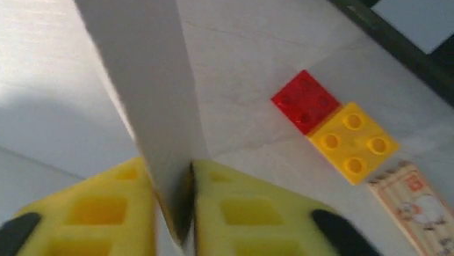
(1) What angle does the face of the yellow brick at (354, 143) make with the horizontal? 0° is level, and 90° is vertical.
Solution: 2°.
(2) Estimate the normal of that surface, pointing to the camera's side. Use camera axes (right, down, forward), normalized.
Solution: x=-0.14, y=0.00, z=-0.99
